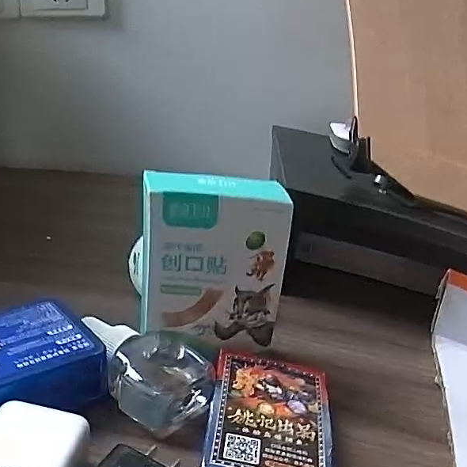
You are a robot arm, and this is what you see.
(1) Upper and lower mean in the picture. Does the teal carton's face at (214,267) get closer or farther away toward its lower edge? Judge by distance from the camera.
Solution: Farther away.
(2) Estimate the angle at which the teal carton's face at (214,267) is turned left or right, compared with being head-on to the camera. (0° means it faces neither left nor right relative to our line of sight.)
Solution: 9 deg right.
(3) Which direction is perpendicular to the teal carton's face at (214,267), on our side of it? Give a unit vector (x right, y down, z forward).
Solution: [0.18, 0.35, -0.92]
